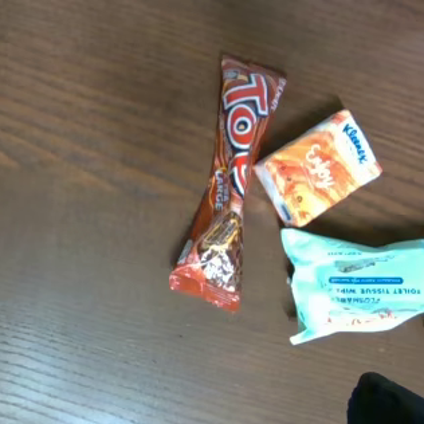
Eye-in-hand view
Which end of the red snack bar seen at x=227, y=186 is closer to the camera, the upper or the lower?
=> lower
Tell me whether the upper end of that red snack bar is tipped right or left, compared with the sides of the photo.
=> right
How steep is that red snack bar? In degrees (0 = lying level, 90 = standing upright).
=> 0°
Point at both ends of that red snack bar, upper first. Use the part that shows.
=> x=256, y=60 and x=200, y=302
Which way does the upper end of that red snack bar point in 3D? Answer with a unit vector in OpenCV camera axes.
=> x=0.22, y=-0.97, z=0.10
